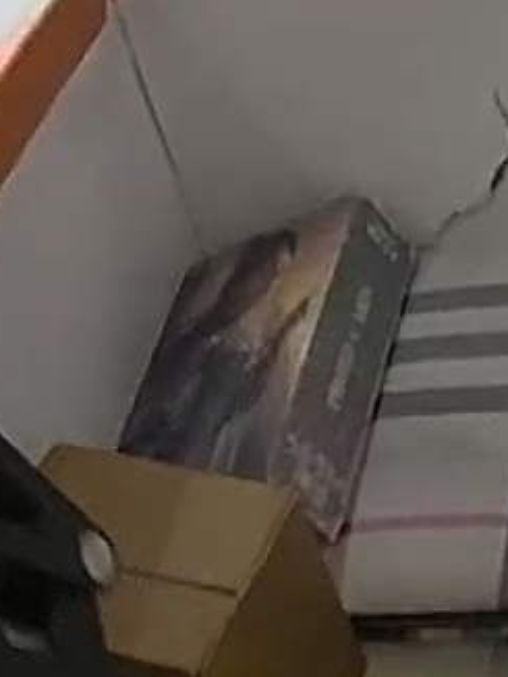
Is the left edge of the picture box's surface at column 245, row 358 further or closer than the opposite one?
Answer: Further.
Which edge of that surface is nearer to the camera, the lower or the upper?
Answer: Lower.
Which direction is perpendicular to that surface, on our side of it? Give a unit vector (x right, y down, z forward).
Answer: [-0.61, -0.64, -0.47]
